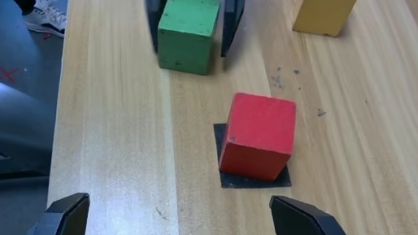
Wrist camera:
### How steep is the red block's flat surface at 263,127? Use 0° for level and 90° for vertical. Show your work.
Normal (right, down, forward): x=0.08, y=-0.54, z=-0.84
Up: x=0.10, y=-0.59, z=-0.80
Result: 4°.

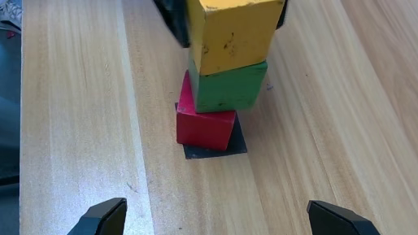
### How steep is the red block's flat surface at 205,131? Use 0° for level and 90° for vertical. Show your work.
Normal (right, down, forward): x=-0.12, y=0.75, z=-0.65
Up: x=0.09, y=-0.59, z=-0.80
Result: 86°.

